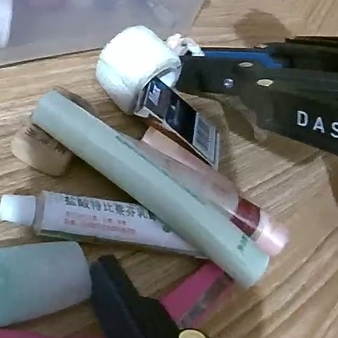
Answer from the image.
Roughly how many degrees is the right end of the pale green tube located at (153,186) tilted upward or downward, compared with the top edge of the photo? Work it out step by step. Ends: right (261,275); left (38,102)
Result: 38 degrees down.
